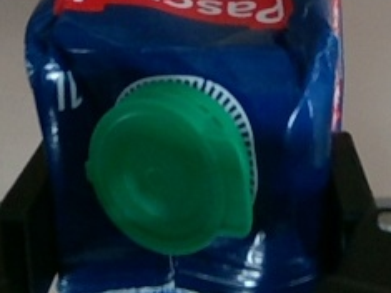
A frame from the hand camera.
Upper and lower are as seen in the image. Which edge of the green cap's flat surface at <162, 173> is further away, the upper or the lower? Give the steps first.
Normal (right, down, forward): (-0.20, 0.45, -0.87)
Result: Lower
